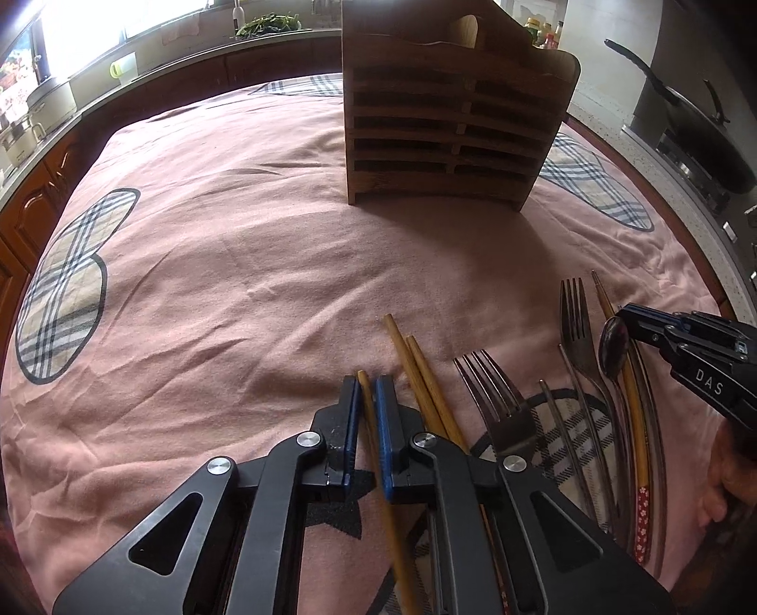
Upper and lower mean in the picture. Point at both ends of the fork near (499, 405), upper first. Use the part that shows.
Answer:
(466, 351) and (529, 460)
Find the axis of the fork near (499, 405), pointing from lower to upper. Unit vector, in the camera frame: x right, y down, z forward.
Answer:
[-0.44, -0.78, 0.44]
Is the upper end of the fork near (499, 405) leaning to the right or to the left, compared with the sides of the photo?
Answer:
left
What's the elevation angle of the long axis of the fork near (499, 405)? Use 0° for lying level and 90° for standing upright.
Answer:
0 degrees
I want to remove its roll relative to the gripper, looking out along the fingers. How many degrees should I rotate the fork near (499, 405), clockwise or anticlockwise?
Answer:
turn it 33 degrees clockwise
